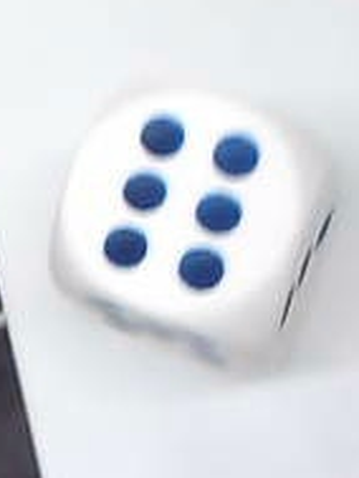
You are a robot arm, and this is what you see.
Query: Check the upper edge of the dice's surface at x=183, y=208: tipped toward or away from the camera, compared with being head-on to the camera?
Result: away from the camera
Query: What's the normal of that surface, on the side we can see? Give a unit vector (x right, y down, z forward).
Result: x=-0.11, y=-0.25, z=-0.96
